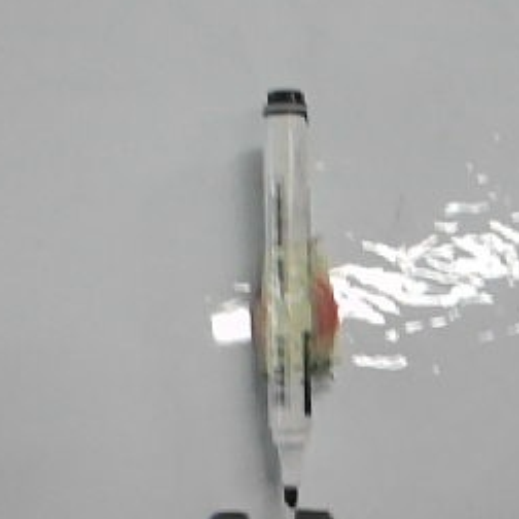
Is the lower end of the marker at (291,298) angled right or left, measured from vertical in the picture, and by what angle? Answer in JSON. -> {"direction": "right", "degrees": 1}
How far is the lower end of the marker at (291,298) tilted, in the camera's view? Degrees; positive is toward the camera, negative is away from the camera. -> 2
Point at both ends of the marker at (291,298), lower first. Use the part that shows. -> (296,505) and (286,91)
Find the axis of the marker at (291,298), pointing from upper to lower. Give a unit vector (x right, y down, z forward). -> (0.02, 1.00, -0.07)
